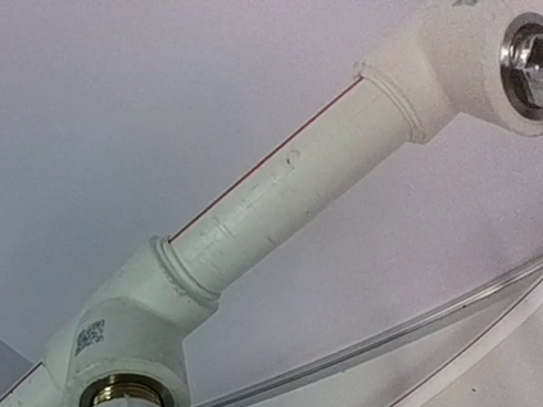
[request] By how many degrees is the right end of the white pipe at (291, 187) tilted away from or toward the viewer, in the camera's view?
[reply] 1° toward
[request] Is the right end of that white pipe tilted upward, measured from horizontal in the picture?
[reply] yes
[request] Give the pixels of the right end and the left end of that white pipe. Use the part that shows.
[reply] (393, 102) and (189, 271)
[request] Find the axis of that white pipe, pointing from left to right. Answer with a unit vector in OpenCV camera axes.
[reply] x=0.77, y=-0.63, z=-0.07
